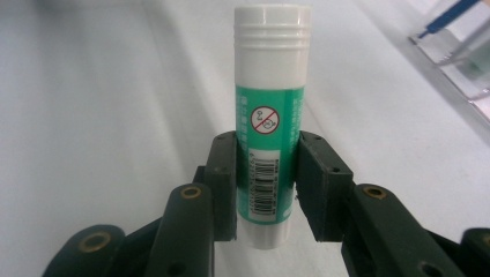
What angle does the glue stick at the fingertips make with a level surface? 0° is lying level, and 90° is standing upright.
48°.
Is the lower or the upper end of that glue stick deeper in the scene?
The lower end.
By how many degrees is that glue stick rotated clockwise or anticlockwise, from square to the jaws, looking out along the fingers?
1° clockwise.
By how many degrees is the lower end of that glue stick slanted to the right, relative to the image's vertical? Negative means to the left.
-4
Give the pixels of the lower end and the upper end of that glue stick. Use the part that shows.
259,248 and 276,5
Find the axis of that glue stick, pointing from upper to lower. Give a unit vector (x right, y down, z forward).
[-0.03, 0.93, 0.35]
